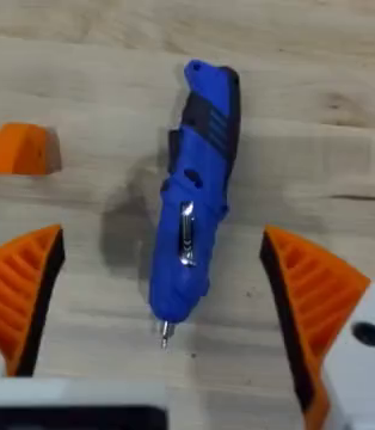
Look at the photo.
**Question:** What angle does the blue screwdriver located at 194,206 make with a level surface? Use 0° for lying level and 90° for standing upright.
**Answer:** 3 degrees

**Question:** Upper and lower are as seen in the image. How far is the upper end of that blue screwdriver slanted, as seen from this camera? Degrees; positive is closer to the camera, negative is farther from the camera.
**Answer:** 0

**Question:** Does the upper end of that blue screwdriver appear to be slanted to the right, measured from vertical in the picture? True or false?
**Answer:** true

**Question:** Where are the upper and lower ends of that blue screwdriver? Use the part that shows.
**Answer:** 222,63 and 166,347

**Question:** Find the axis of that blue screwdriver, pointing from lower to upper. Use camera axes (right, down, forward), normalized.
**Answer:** (0.19, -0.98, -0.02)

